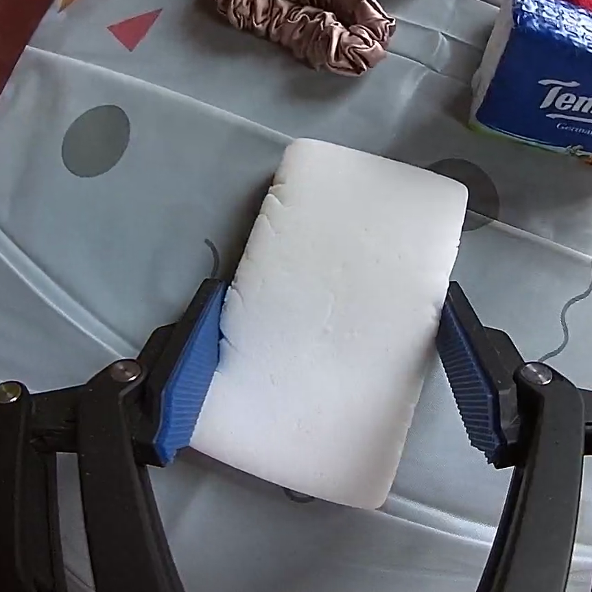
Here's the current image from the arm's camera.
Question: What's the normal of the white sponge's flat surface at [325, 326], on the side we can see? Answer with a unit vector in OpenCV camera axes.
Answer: [-0.10, -0.17, -0.98]

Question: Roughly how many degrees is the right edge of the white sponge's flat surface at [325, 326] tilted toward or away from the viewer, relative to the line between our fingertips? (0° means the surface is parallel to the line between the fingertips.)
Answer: toward the viewer by 2 deg

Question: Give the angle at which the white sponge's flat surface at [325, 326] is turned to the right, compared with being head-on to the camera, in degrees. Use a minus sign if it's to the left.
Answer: -2

